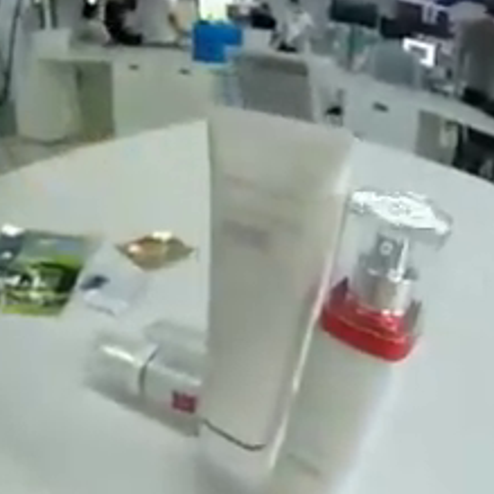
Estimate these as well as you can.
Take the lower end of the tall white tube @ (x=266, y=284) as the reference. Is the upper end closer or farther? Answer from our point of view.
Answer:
Closer
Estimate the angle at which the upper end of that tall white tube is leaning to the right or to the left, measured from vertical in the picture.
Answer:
Right by 10°
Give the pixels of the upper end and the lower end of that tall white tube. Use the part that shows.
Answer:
(x=288, y=114) and (x=229, y=453)
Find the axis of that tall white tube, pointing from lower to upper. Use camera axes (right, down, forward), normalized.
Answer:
[0.13, -0.91, -0.38]
